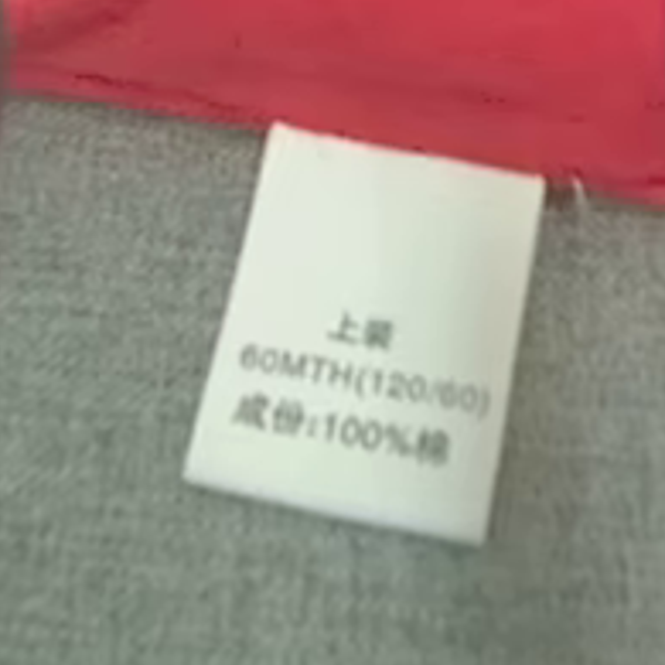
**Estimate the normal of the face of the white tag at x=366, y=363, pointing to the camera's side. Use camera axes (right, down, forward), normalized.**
x=0.07, y=-0.39, z=-0.92

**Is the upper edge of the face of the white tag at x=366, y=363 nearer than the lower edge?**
No.

